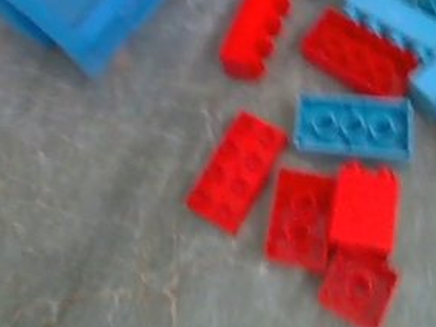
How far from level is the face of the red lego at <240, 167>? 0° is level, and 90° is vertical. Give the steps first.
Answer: Normal (right, down, forward): x=-0.14, y=-0.24, z=-0.96
Up: x=-0.17, y=-0.27, z=-0.95
Result: 2 degrees
